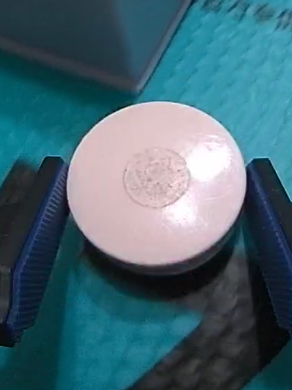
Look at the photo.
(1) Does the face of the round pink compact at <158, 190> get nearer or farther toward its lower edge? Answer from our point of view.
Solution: Nearer
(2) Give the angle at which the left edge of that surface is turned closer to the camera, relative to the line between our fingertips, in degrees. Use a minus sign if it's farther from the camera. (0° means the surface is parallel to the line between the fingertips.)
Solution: -6
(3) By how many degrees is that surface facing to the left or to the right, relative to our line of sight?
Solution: To the left by 6 degrees
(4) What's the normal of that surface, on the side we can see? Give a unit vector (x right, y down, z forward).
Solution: x=-0.13, y=-0.32, z=-0.94
